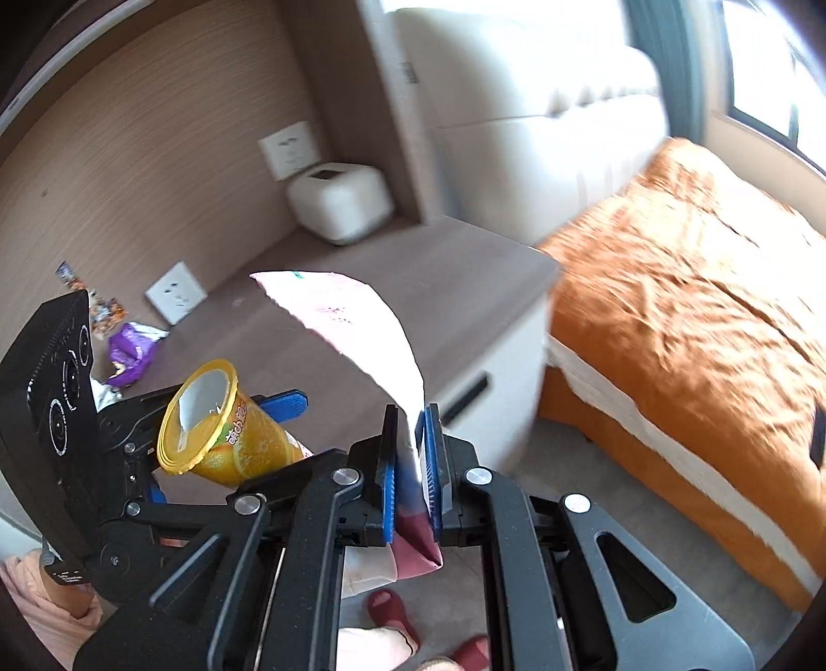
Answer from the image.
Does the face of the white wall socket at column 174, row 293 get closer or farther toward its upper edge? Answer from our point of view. closer
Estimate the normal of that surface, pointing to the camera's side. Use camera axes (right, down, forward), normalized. x=0.64, y=0.45, z=-0.62
